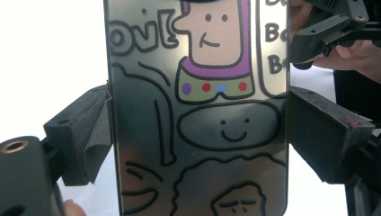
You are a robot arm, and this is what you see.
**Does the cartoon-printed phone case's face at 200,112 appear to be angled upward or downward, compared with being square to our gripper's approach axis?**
Upward

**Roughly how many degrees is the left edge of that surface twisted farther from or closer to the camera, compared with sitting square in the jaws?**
Closer to the camera by 7 degrees

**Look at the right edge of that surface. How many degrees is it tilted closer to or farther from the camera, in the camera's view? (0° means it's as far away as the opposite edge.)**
Farther from the camera by 10 degrees

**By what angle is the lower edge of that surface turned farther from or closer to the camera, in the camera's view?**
Farther from the camera by 6 degrees

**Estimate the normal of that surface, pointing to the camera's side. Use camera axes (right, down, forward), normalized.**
[0.12, 0.08, -0.99]

